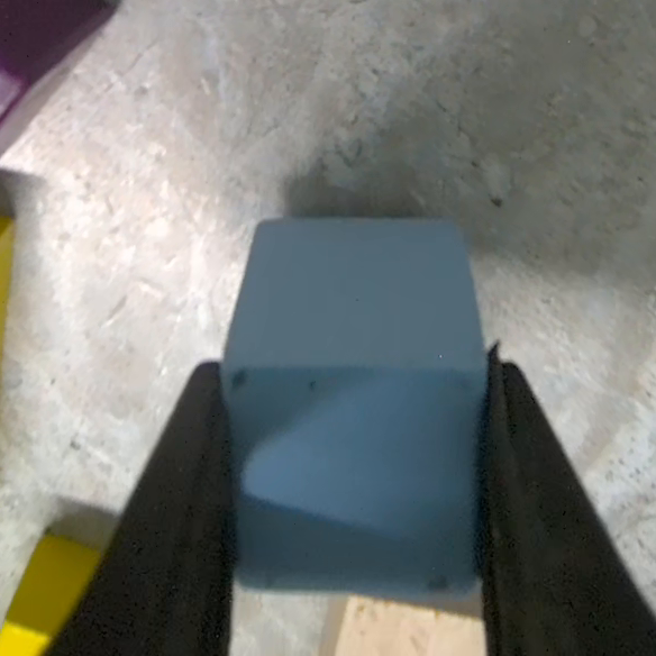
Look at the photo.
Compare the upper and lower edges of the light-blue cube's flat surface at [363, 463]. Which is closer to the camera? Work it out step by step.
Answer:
Normal (right, down, forward): (-0.04, 0.49, -0.87)
Result: upper
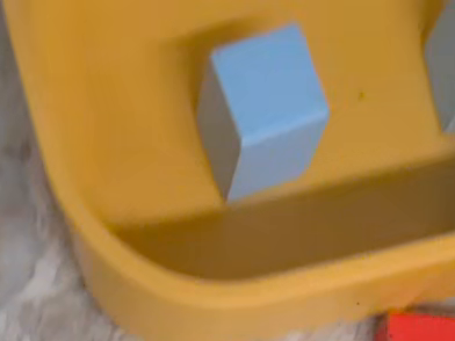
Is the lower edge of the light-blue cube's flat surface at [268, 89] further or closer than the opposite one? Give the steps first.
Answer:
Normal (right, down, forward): (0.19, -0.53, -0.83)
Result: closer
